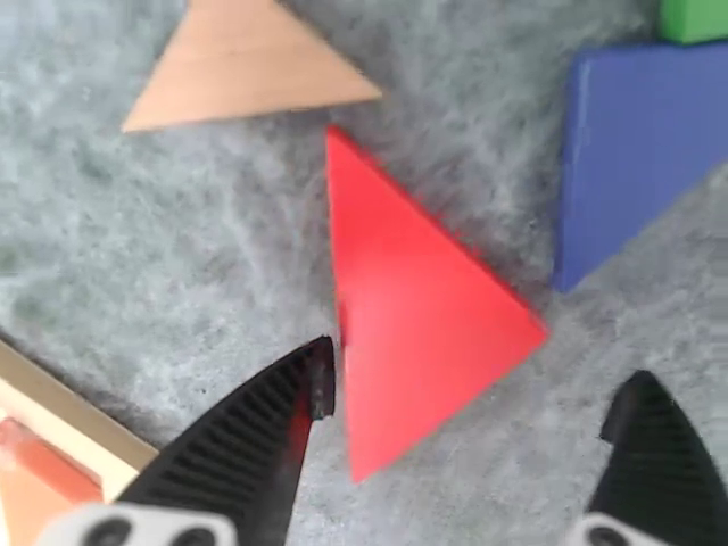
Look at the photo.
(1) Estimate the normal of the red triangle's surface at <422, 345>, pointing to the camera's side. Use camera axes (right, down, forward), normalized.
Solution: x=-0.06, y=0.43, z=-0.90
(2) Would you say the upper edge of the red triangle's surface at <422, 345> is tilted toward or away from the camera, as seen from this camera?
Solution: Toward the camera.
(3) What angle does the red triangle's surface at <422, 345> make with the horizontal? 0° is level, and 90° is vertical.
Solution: 3°.
